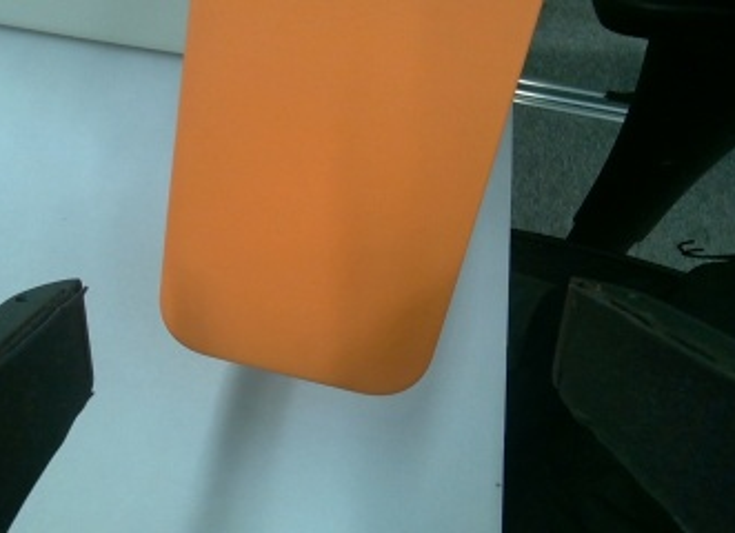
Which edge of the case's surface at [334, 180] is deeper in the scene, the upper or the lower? lower
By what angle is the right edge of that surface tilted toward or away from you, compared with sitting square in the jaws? toward by 10°
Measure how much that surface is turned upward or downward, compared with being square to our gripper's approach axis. down by 2°
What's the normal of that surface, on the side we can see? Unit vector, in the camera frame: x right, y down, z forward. [0.02, 0.32, -0.95]
